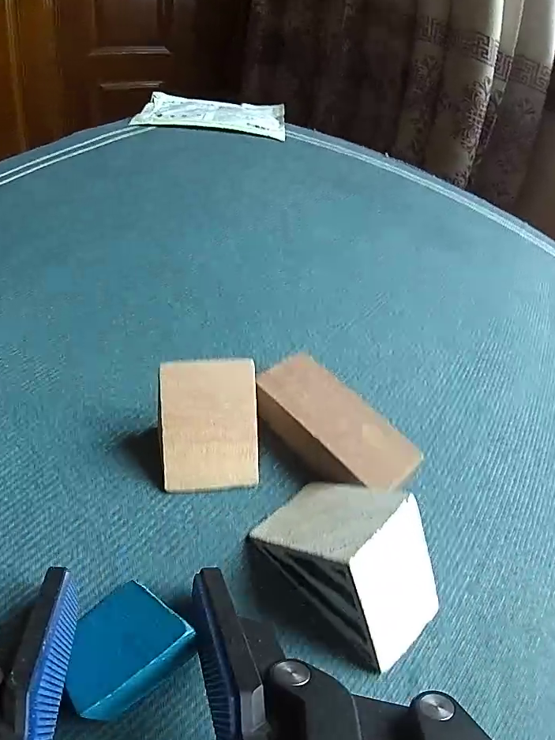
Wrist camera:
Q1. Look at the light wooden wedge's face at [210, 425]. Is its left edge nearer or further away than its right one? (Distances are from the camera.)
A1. Nearer.

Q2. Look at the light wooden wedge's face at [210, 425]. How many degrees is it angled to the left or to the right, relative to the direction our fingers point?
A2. 0 degrees.

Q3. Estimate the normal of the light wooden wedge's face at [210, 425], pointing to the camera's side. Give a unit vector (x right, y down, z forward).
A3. [0.28, -0.05, -0.96]

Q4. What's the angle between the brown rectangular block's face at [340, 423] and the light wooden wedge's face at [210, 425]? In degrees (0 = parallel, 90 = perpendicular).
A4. 43 degrees.

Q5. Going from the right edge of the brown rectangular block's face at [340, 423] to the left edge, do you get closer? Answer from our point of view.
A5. Yes.

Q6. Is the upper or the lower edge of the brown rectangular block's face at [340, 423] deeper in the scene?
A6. Upper.

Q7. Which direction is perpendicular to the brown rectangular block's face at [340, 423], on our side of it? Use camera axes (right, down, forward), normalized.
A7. [0.16, -0.71, -0.69]

